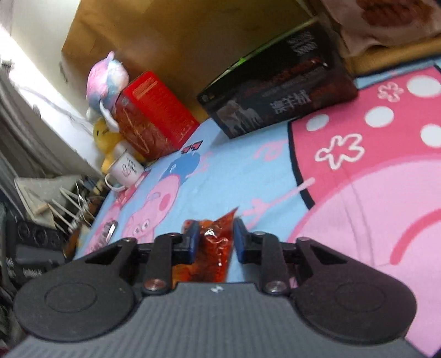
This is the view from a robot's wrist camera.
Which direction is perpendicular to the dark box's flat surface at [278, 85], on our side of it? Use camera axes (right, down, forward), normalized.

[-0.45, 0.76, -0.47]

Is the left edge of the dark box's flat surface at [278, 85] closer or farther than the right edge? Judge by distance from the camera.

Farther

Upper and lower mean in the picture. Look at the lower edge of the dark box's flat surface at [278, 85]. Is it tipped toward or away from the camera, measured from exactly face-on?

Away from the camera

